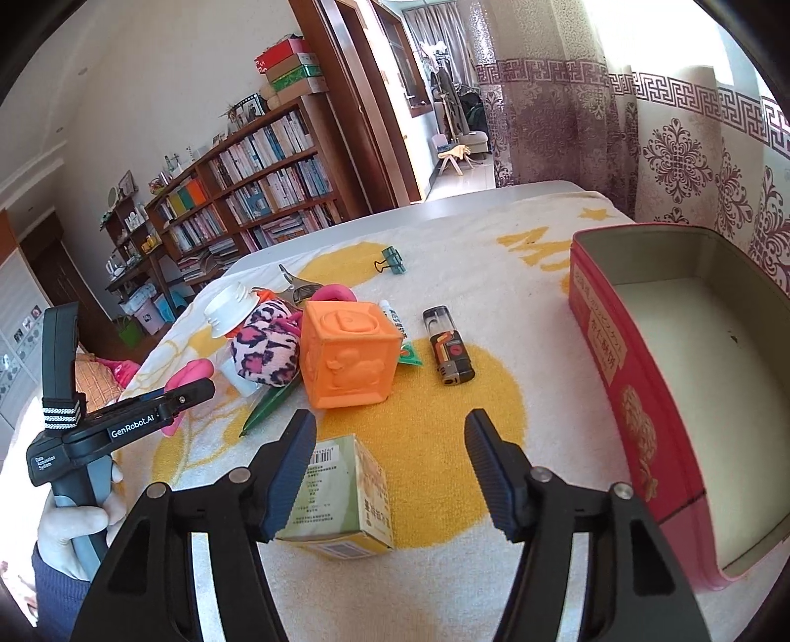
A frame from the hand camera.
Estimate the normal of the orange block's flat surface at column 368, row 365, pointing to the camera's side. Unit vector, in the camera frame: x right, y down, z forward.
[0.39, 0.44, -0.81]

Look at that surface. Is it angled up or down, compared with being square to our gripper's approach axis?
down

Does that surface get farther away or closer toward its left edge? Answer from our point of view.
closer

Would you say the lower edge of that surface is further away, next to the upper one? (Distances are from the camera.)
yes

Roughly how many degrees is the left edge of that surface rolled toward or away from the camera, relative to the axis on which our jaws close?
22° toward

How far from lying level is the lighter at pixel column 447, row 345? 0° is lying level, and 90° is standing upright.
3°

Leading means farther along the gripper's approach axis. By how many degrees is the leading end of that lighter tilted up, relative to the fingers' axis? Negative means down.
21

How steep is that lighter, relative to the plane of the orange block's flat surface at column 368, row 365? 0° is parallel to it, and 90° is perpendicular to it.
71°

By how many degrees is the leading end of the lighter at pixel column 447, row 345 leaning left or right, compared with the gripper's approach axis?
4° left

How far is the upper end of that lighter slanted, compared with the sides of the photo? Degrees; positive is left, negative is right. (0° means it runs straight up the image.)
20

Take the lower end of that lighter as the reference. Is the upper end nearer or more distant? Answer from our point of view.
more distant

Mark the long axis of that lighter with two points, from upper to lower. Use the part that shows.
column 433, row 306 and column 461, row 384

